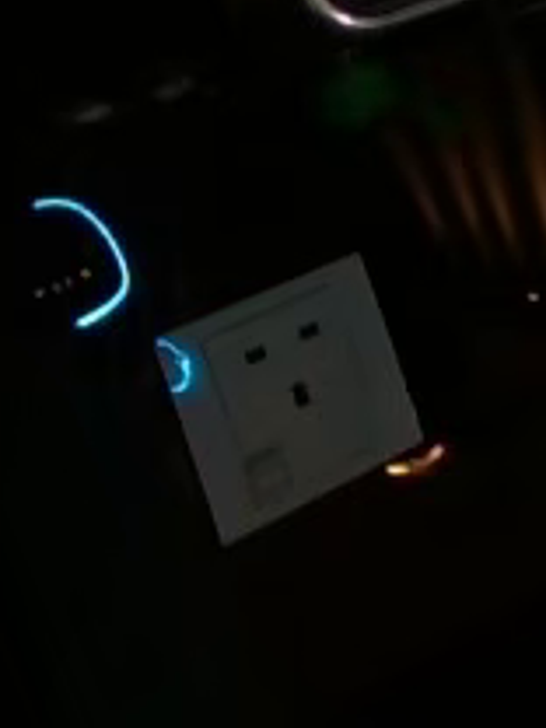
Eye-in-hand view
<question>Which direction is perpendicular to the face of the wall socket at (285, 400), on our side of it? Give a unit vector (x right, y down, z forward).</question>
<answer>x=0.24, y=0.09, z=-0.97</answer>
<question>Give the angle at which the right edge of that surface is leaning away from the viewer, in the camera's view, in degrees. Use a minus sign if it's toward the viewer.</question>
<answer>15</answer>
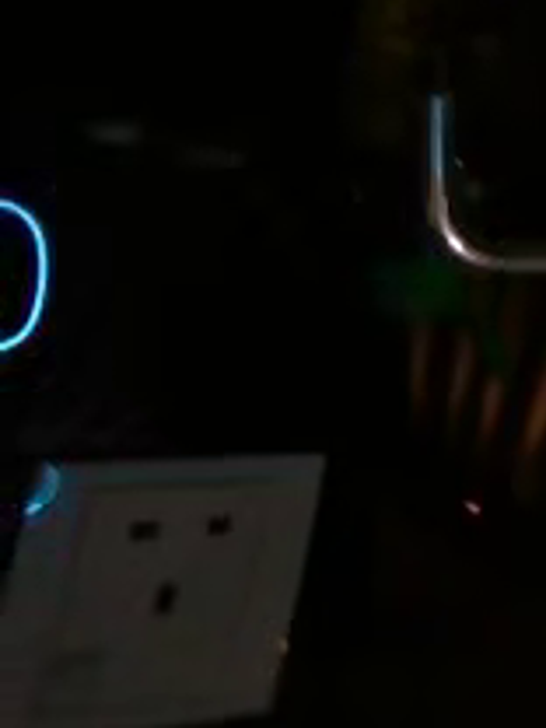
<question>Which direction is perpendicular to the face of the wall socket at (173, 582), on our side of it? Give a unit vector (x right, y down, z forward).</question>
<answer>x=0.22, y=0.14, z=-0.96</answer>
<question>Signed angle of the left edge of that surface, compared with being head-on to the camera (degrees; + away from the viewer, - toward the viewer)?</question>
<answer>-11</answer>
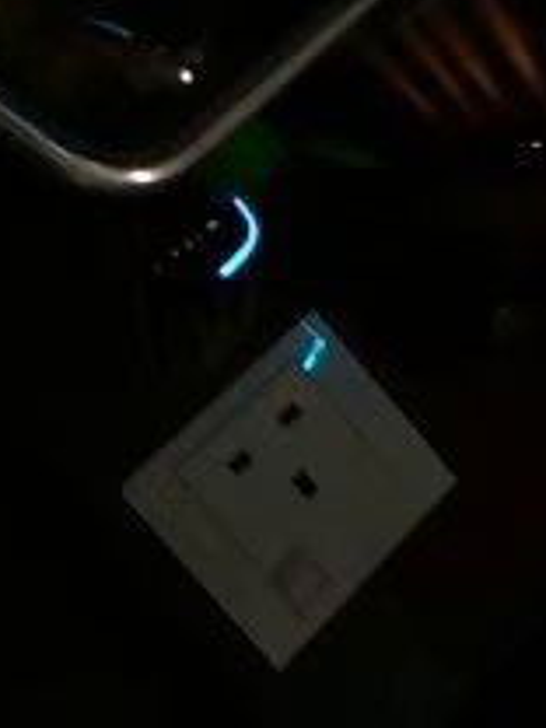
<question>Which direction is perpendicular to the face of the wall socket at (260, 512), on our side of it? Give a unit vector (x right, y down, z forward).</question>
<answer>x=0.21, y=0.08, z=-0.97</answer>
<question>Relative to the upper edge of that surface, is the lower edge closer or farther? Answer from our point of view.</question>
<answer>Farther</answer>
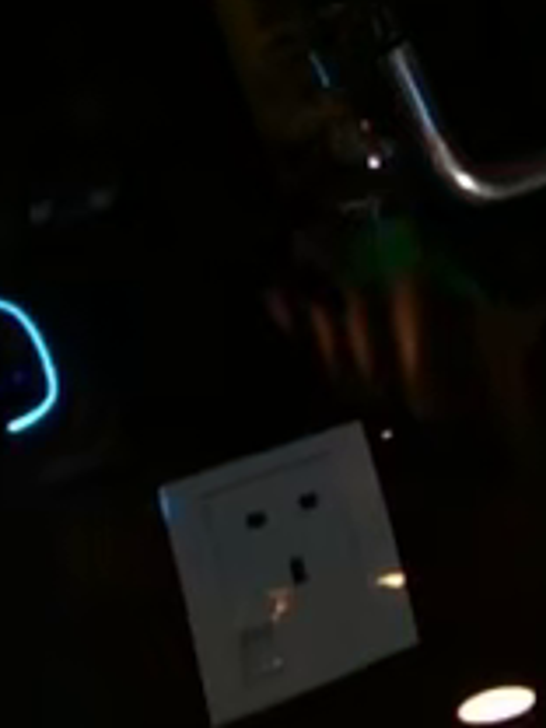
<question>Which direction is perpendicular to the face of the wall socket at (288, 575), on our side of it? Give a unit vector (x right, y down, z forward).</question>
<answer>x=0.29, y=0.02, z=-0.96</answer>
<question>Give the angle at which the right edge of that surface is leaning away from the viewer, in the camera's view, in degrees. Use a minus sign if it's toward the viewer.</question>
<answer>18</answer>
